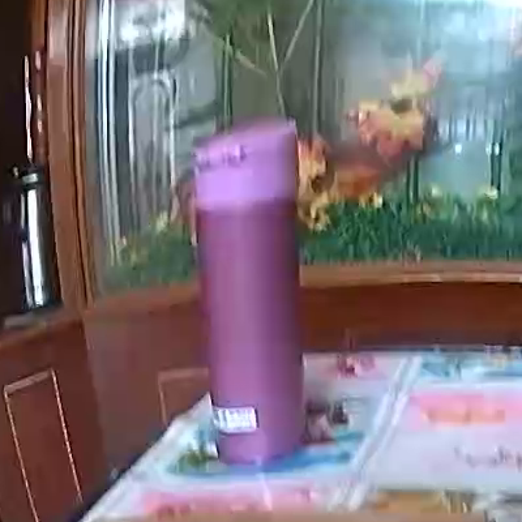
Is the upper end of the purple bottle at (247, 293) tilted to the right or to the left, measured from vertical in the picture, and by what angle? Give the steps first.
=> Ends: upper (241, 123); lower (264, 464)
Result: 4 degrees left
